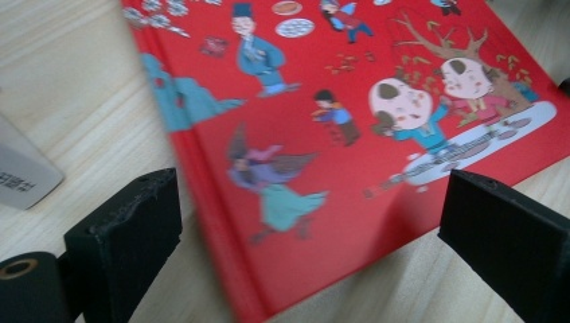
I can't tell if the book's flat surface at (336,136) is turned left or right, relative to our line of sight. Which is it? Right
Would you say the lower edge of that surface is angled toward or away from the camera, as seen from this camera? Toward
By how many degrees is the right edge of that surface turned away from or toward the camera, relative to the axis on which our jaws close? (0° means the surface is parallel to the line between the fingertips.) Away by 6°
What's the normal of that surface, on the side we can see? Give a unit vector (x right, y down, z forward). (0.11, -0.35, -0.93)
